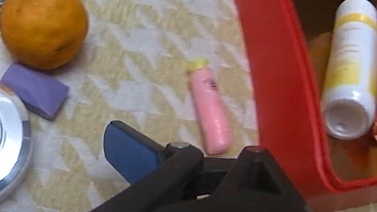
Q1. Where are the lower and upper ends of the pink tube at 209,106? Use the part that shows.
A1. 222,154 and 194,59

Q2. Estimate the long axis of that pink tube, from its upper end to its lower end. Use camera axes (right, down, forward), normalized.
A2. [0.28, 0.91, -0.31]

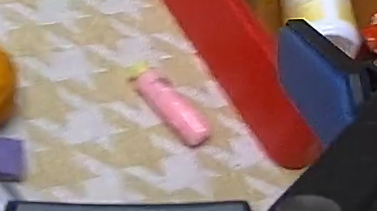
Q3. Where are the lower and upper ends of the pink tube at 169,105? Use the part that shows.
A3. 203,142 and 135,68

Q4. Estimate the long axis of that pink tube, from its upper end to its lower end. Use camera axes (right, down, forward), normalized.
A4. [0.66, 0.71, -0.24]

